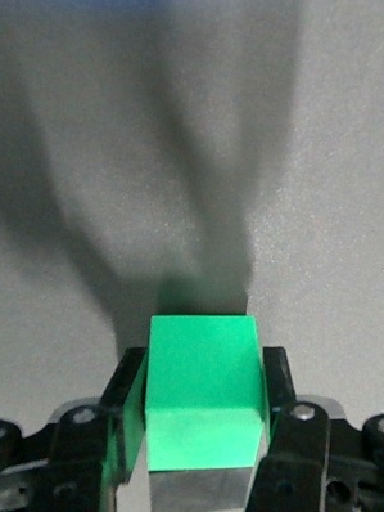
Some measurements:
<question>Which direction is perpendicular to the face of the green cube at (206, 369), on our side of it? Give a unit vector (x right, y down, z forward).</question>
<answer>(0.00, -0.80, -0.59)</answer>
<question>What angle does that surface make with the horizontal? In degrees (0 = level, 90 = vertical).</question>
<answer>87 deg.</answer>
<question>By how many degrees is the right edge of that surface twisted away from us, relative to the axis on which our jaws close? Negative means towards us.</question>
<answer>4</answer>
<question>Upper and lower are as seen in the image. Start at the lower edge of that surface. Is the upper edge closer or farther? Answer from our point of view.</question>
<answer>Farther.</answer>
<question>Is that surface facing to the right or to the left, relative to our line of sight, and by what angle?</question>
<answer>1 deg right.</answer>
